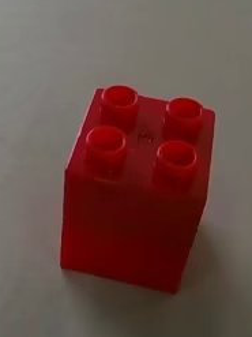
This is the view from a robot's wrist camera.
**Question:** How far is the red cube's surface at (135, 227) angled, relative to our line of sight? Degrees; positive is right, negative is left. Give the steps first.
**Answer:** Normal (right, down, forward): (-0.14, 0.59, -0.79)
Result: -10

